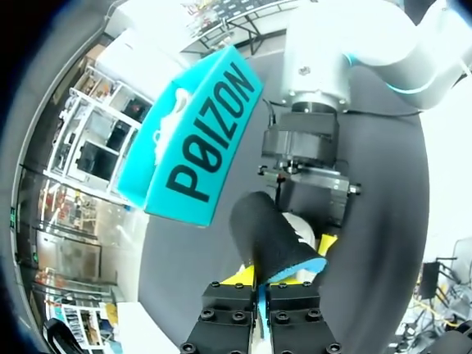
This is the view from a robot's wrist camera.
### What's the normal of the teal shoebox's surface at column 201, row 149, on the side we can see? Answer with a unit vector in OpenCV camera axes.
(0.74, 0.12, -0.67)

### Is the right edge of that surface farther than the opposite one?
Yes.

